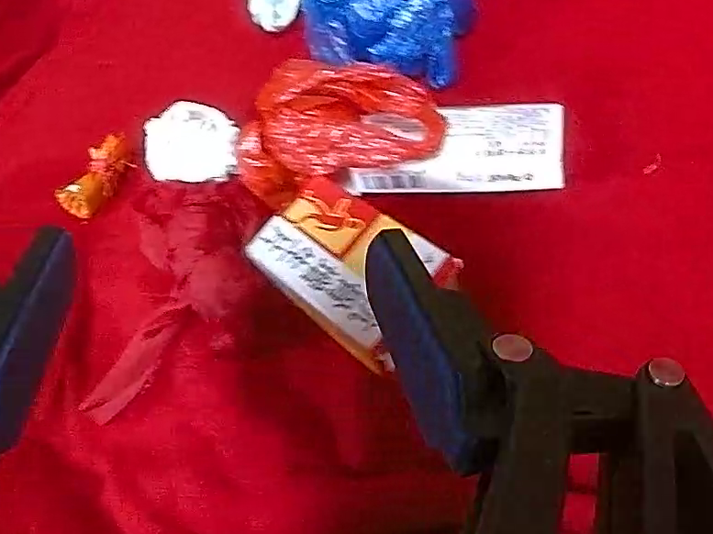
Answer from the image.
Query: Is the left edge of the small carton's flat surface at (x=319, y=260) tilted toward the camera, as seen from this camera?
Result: No.
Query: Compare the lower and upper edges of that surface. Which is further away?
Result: Upper.
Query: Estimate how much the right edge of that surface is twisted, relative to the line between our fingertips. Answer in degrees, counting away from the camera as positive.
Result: -26
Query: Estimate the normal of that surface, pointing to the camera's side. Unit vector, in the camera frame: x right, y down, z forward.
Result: (-0.24, -0.40, -0.89)
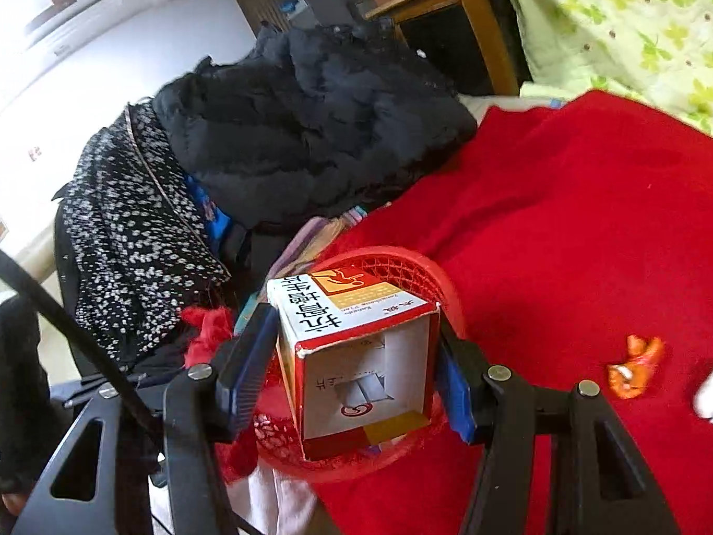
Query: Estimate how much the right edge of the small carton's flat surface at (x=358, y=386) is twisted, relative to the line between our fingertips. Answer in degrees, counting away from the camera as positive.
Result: 12
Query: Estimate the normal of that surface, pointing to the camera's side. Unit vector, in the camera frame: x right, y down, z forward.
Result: (0.24, 0.33, -0.91)
